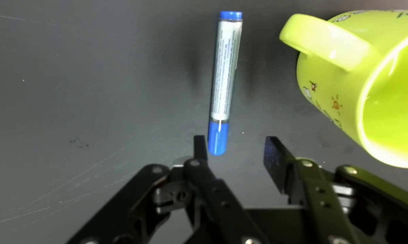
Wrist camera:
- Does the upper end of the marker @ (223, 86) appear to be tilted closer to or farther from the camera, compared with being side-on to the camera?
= Closer.
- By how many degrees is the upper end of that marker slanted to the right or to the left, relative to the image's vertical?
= 6 degrees right.
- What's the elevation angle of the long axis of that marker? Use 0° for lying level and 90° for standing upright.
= 2 degrees.
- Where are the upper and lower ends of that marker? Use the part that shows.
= (231, 11) and (216, 155)
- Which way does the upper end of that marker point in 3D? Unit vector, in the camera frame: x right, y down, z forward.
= x=0.07, y=-0.91, z=-0.40
